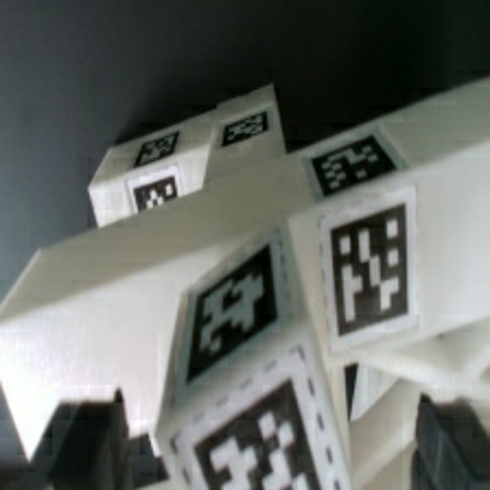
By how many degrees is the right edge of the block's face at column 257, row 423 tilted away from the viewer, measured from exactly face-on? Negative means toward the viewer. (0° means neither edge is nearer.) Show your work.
Normal (right, down, forward): (0.02, 0.37, -0.93)
Result: 4
